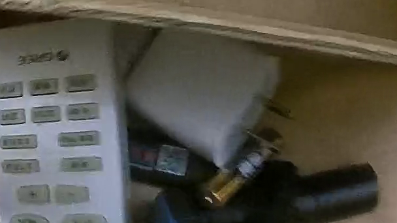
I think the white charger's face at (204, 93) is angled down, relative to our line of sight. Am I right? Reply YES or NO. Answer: NO
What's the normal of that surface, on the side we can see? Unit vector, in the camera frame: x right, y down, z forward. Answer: [-0.06, -0.17, -0.98]
